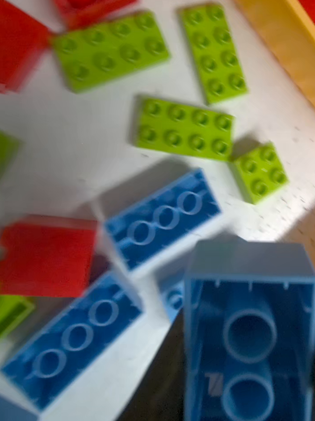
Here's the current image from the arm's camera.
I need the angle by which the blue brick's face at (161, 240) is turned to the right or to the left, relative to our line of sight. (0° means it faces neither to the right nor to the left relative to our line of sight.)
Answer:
6° right
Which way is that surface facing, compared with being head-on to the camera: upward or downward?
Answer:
down
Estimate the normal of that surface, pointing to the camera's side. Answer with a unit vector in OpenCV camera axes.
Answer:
(0.09, 0.08, -0.99)
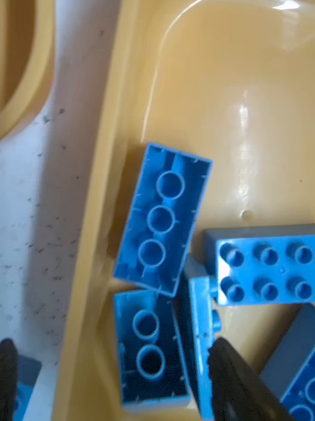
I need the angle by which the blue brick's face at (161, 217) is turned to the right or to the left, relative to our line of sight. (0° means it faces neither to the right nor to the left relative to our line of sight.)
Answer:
1° right
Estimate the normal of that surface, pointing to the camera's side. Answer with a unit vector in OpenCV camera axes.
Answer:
(0.01, 0.15, -0.99)
